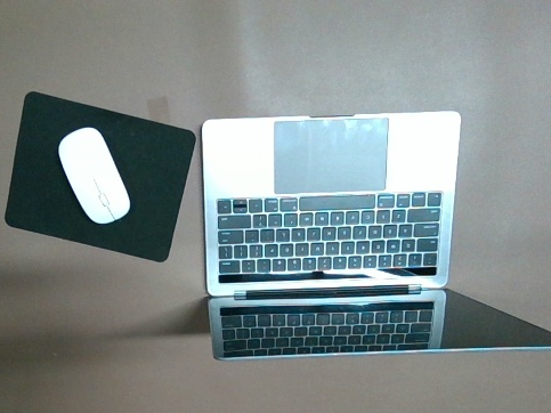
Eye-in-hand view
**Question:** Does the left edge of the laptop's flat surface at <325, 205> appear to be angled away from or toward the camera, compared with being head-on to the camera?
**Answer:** Toward the camera.

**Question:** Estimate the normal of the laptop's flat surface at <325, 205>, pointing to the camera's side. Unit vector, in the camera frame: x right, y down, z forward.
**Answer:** (0.19, 0.05, -0.98)

